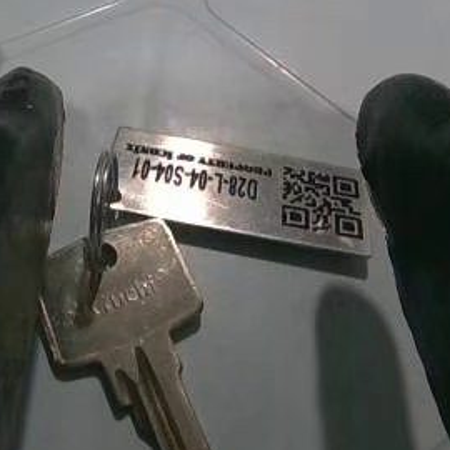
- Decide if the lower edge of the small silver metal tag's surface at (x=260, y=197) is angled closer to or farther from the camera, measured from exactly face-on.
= closer
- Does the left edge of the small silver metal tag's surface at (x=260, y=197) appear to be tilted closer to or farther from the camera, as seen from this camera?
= closer
